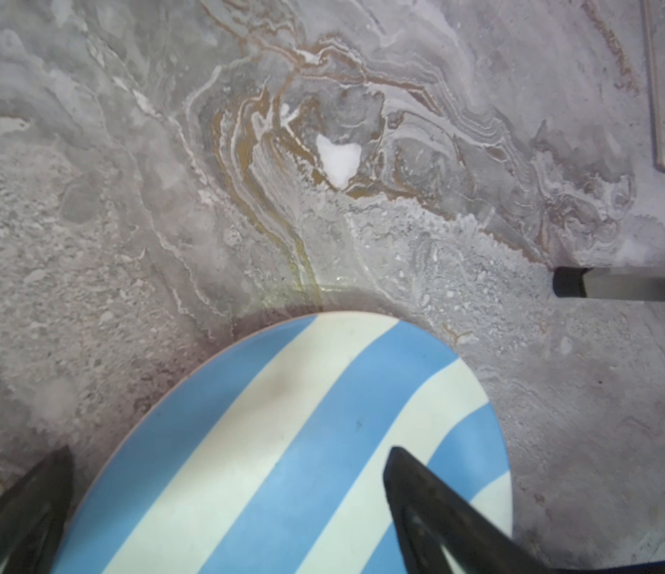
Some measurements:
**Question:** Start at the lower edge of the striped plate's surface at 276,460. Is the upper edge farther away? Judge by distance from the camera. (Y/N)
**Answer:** N

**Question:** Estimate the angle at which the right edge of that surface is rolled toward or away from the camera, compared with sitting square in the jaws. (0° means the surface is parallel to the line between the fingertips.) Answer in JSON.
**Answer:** {"direction": "away", "degrees": 20}

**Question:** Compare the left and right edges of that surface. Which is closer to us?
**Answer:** left

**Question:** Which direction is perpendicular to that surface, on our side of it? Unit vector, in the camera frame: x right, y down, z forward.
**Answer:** [0.62, 0.09, -0.78]

